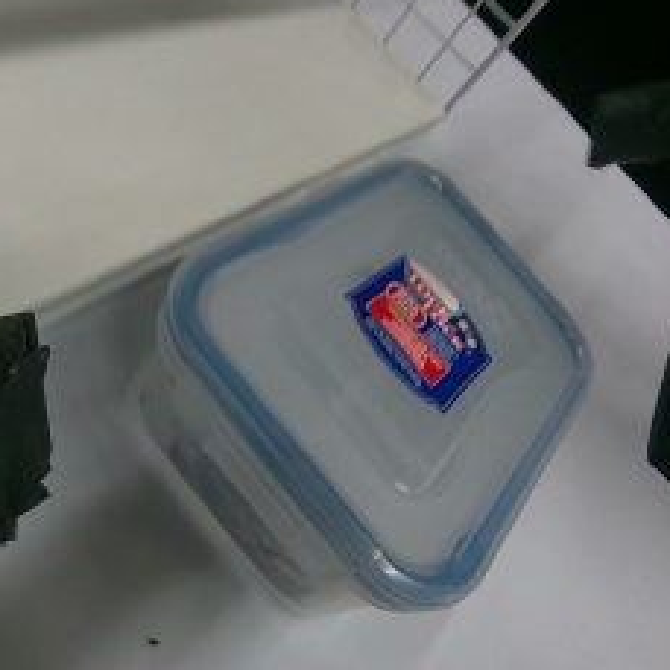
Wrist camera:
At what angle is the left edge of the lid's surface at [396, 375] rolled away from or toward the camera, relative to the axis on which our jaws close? 29° toward
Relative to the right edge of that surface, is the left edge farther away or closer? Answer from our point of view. Closer
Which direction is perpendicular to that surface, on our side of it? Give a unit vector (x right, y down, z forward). x=0.53, y=-0.47, z=-0.71
